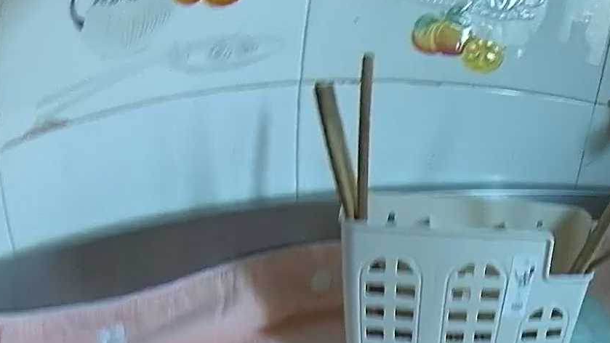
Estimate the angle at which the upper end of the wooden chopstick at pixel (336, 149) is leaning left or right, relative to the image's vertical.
12 deg left

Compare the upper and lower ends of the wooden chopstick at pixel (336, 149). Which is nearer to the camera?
the upper end

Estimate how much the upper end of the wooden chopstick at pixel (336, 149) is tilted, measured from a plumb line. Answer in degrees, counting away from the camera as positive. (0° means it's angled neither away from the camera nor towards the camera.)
-13

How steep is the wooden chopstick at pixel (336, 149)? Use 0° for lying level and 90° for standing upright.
72 deg

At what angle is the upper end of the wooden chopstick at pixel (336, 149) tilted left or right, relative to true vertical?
14 deg left

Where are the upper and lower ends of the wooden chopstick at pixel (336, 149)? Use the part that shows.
(323, 80) and (353, 218)

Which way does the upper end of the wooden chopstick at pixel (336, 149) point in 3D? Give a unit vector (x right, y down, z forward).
[-0.27, -0.85, -0.45]

